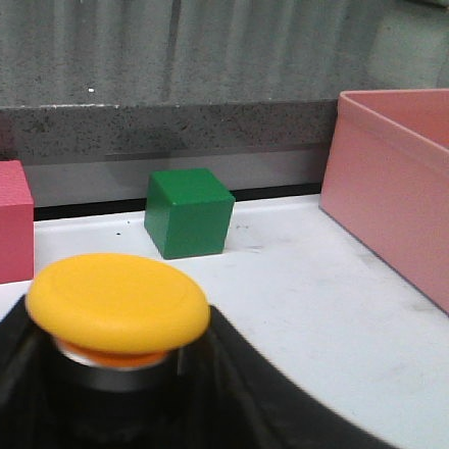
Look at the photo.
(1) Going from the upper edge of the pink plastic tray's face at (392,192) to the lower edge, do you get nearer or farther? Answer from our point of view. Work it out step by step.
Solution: Normal (right, down, forward): [-0.88, 0.16, -0.45]
Result: Farther
